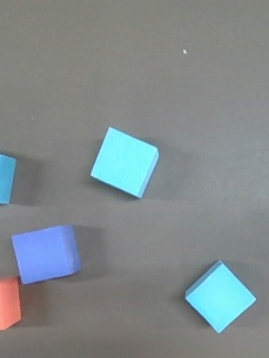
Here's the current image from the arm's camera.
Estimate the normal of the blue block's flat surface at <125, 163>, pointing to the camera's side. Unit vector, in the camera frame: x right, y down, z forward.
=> (-0.12, -0.04, -0.99)
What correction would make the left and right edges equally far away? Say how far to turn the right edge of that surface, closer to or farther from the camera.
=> turn it 8° farther from the camera
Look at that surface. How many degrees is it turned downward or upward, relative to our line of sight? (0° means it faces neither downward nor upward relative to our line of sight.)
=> 4° up
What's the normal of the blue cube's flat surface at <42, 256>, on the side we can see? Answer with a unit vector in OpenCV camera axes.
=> (-0.13, -0.10, -0.99)
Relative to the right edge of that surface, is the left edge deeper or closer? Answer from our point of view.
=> deeper
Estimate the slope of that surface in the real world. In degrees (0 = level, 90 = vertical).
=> 1°
